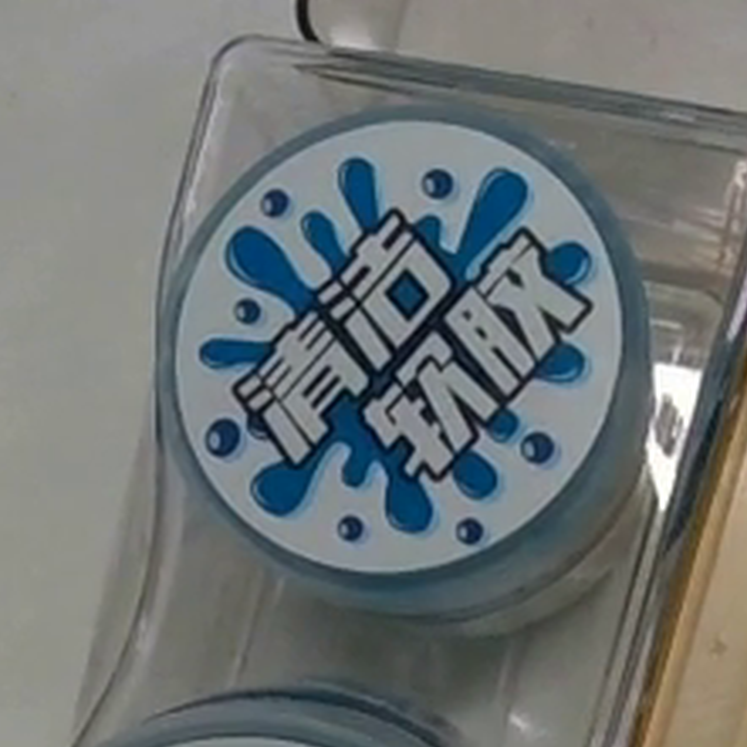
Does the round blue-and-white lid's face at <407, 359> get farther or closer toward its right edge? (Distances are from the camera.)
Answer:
closer
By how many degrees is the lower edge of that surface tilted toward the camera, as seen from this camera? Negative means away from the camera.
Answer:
16
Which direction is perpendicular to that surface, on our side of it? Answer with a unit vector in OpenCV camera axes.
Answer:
(-0.19, -0.26, -0.95)
